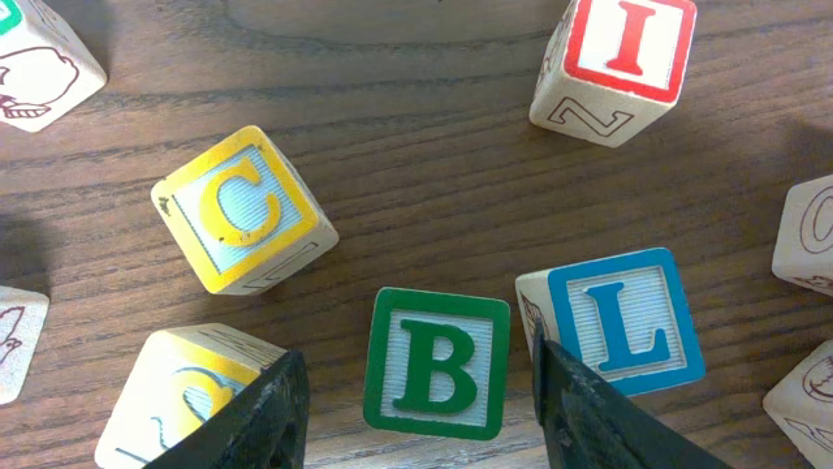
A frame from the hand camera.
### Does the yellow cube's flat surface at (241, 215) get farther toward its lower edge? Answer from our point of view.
No.

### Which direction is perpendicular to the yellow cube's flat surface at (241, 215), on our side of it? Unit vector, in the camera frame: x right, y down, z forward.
x=0.03, y=-0.15, z=-0.99

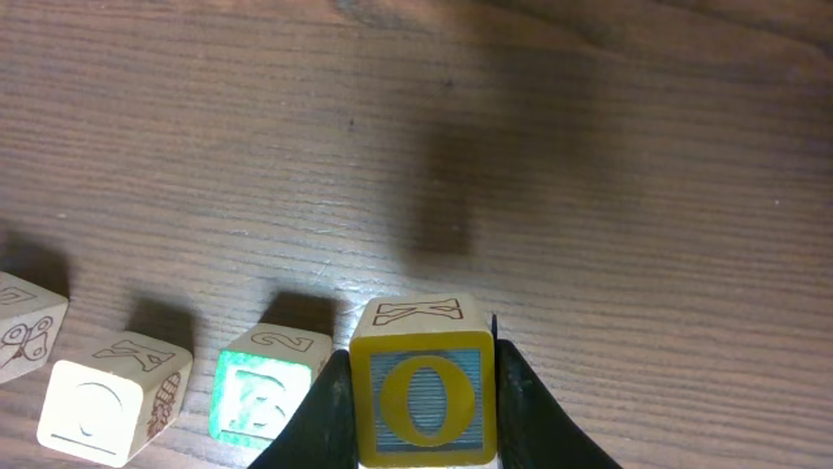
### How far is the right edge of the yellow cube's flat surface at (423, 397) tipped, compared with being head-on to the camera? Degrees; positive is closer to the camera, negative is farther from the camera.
-2

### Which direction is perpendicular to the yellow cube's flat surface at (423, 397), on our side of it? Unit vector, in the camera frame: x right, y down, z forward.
x=0.02, y=0.06, z=-1.00

